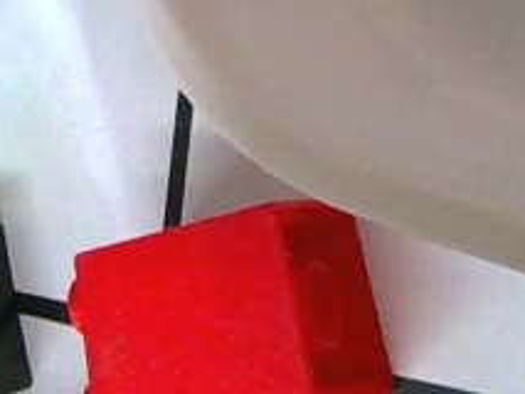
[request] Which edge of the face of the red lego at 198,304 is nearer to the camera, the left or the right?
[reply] Right.
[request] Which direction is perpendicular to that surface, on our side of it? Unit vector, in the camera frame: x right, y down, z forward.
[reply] [-0.42, 0.06, -0.91]
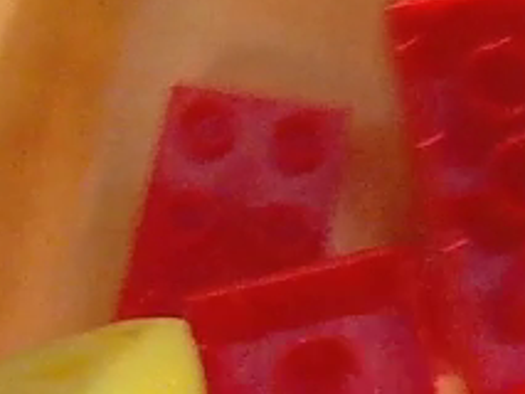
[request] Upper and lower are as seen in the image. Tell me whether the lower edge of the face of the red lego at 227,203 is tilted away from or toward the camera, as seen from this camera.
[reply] Toward.
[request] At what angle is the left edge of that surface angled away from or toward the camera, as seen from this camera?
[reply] Away by 1 degree.
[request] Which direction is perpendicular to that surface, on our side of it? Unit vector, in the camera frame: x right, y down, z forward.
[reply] [0.01, -0.16, -0.99]
